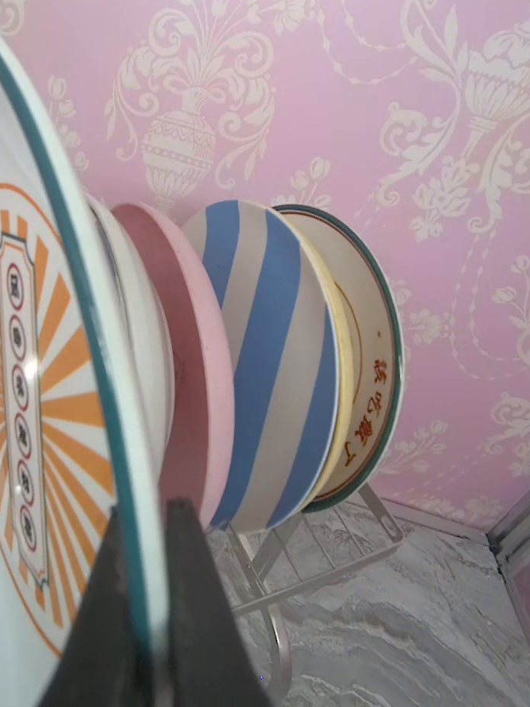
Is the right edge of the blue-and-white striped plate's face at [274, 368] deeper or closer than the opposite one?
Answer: closer
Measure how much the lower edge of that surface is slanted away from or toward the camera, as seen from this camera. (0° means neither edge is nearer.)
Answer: 2° away
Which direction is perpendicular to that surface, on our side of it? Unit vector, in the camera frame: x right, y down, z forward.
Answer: x=-0.72, y=0.01, z=-0.70
